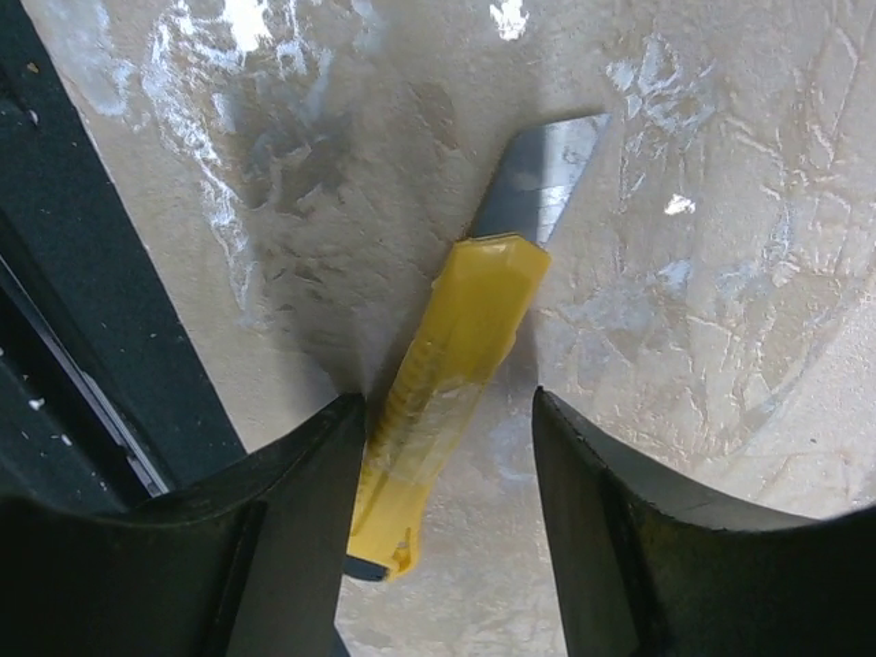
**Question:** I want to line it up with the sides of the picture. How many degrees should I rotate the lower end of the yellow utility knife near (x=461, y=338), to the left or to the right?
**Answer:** Turn it 24° to the right.

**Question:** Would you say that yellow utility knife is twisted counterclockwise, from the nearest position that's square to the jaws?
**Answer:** No.

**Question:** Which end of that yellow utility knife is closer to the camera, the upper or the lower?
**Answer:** The upper end.

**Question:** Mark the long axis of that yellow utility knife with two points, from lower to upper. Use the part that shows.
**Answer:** (x=356, y=576) and (x=567, y=98)

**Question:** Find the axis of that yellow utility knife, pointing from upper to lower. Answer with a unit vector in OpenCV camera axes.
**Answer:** (-0.36, 0.86, 0.37)

